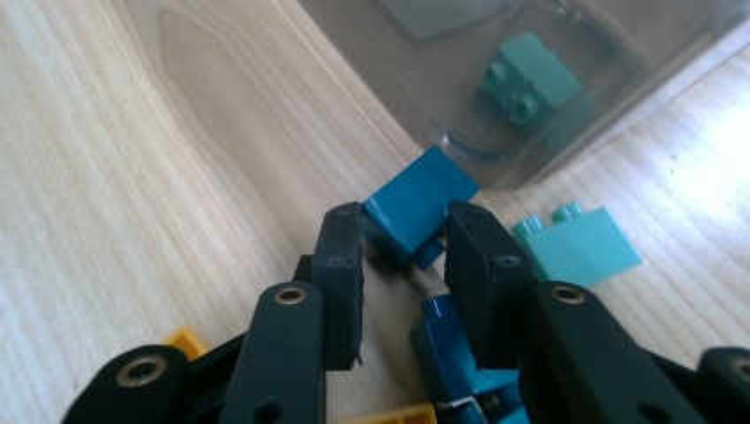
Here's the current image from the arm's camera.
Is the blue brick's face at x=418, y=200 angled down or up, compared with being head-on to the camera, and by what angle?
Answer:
Up by 28°
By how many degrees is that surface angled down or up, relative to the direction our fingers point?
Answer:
Up by 43°
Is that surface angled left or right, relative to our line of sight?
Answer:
Right
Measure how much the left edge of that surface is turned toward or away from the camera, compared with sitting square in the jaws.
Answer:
Toward the camera by 8°
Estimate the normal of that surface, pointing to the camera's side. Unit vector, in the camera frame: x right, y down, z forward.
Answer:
(0.15, -0.43, -0.89)
